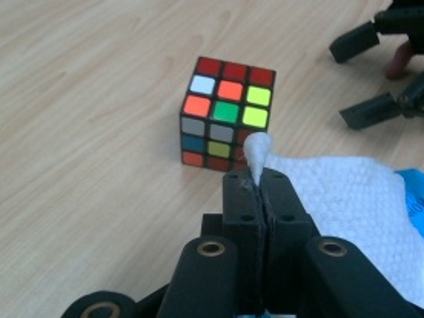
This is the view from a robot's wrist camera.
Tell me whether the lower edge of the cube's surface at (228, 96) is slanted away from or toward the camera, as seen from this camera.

toward the camera

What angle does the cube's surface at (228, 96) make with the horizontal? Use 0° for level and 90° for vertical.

0 degrees

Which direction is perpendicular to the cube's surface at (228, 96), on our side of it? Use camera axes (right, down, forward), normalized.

[0.04, -0.55, -0.84]

